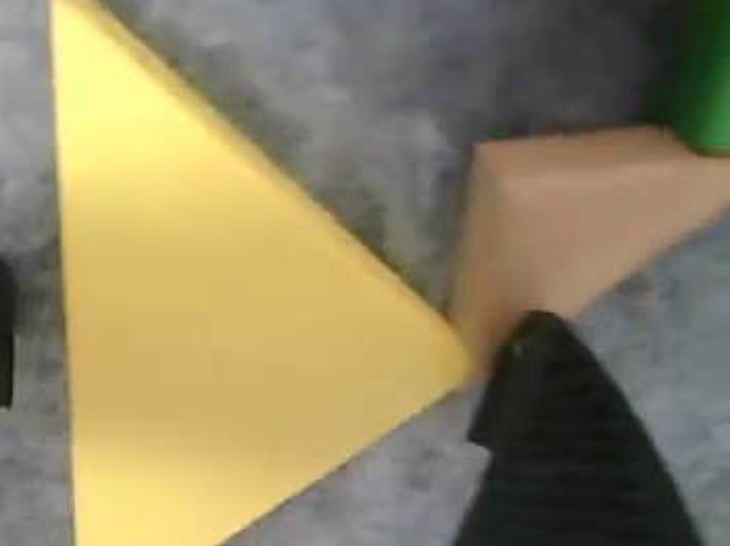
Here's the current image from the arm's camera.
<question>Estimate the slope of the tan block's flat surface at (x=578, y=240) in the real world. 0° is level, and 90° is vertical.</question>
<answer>6 deg</answer>
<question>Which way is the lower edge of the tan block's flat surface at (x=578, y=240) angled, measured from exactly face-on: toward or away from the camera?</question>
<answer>away from the camera</answer>
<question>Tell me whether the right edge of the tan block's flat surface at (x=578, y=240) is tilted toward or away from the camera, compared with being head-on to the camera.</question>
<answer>away from the camera</answer>
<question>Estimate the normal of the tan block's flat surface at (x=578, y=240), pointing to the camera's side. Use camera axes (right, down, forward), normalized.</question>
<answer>[0.28, 0.63, -0.72]</answer>
